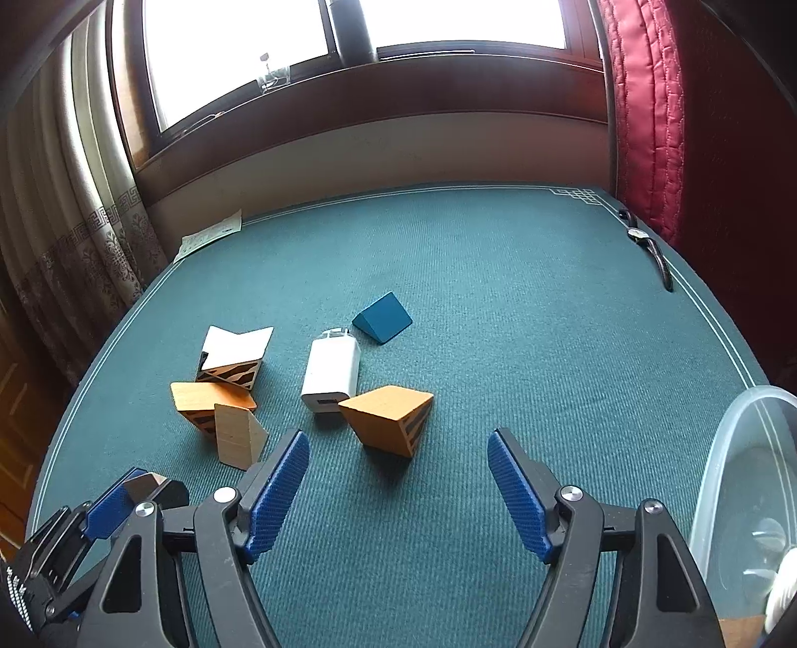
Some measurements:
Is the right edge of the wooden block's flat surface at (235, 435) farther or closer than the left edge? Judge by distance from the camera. closer
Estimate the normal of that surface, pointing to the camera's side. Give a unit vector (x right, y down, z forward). x=-0.20, y=-0.07, z=-0.98
